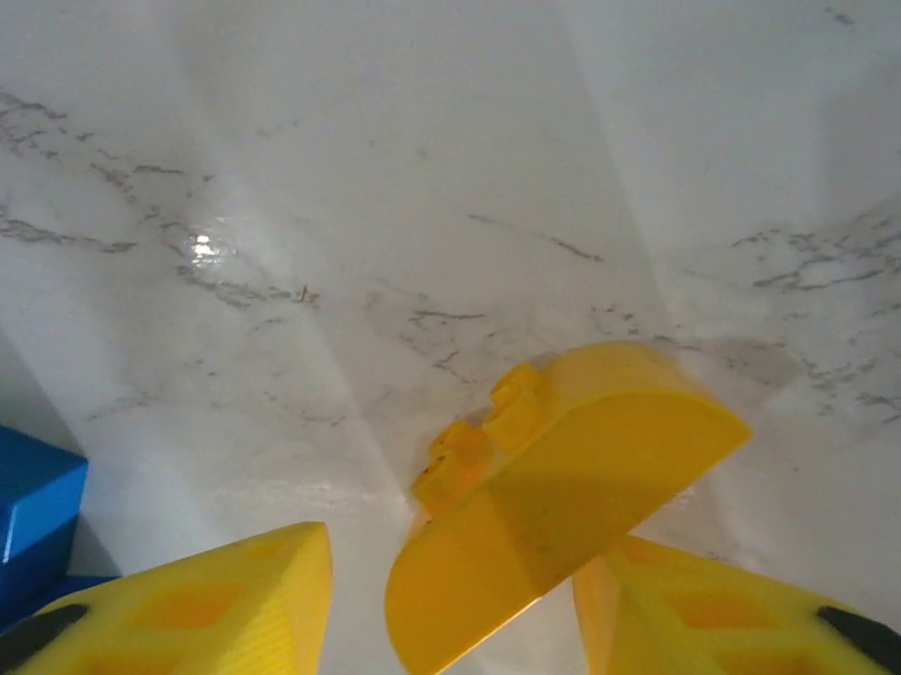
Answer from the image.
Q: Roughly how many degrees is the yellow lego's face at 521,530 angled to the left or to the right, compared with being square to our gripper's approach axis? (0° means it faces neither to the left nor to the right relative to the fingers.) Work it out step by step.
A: Normal (right, down, forward): x=-0.19, y=0.18, z=-0.97
Fingers: x=0.01, y=-0.41, z=0.91
Result: left by 10°
